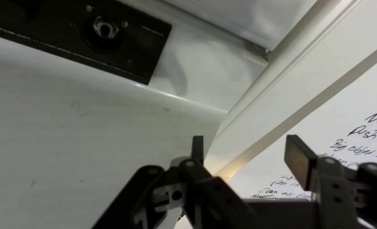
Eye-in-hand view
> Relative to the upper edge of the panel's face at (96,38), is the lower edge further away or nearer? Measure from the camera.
further away
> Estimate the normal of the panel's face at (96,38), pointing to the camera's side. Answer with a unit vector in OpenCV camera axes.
x=0.06, y=0.67, z=-0.74
